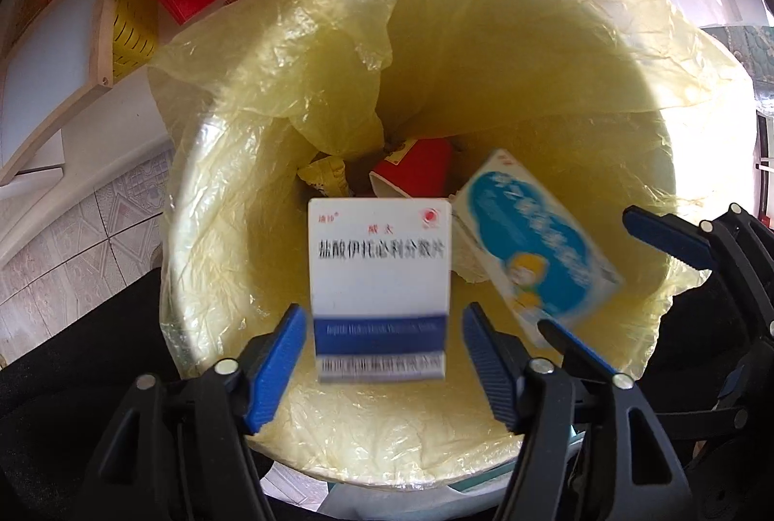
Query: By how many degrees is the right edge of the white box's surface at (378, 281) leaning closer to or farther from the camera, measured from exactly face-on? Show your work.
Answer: Normal (right, down, forward): (0.11, 0.27, -0.96)
Result: 5 degrees farther from the camera.
